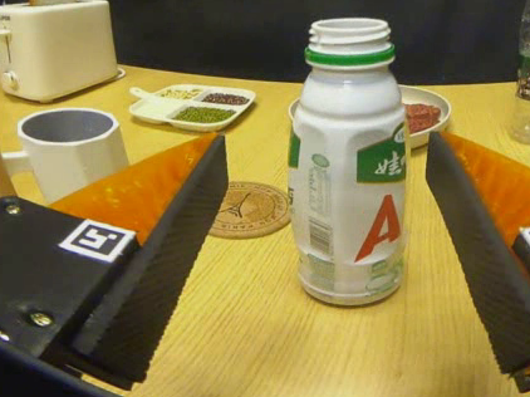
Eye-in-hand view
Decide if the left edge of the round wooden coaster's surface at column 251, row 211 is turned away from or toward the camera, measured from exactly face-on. away
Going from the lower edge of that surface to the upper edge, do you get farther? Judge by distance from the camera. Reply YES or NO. YES
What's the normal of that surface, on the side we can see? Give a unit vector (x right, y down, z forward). x=-0.12, y=-0.78, z=-0.62
